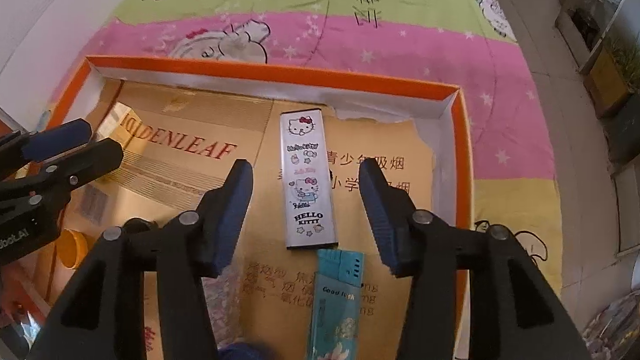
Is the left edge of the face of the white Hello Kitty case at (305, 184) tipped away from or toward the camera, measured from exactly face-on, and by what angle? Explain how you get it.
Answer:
Normal (right, down, forward): [-0.12, -0.32, -0.94]
Result: Away from the camera by 10°
